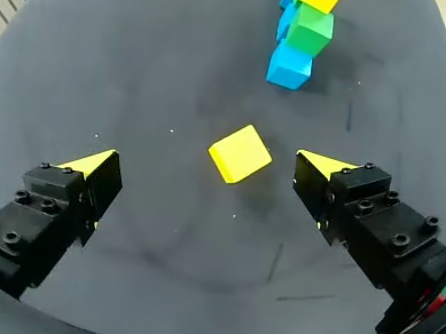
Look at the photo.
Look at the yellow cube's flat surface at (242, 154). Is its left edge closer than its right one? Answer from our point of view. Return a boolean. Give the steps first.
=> Normal (right, down, forward): x=0.17, y=-0.06, z=-0.98
Result: true
